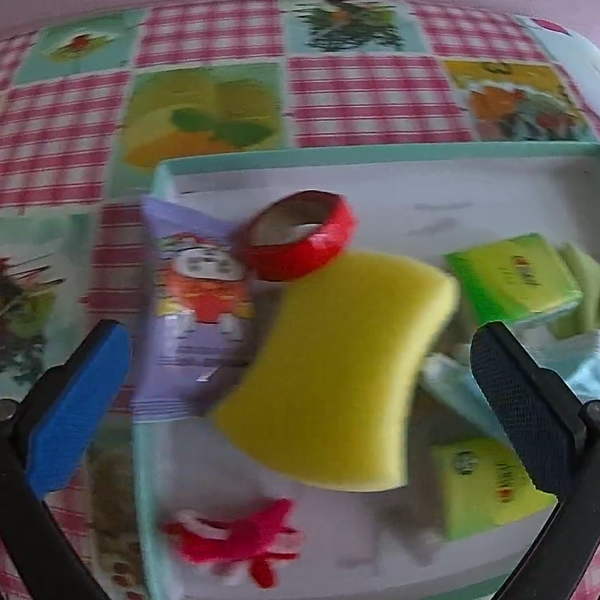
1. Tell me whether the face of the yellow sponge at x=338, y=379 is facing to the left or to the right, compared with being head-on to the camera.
left
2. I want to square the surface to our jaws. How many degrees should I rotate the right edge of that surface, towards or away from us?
turn it away from us by 17 degrees
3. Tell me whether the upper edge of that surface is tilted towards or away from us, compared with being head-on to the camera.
away
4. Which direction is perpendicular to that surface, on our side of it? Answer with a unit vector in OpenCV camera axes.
[-0.28, -0.40, -0.87]
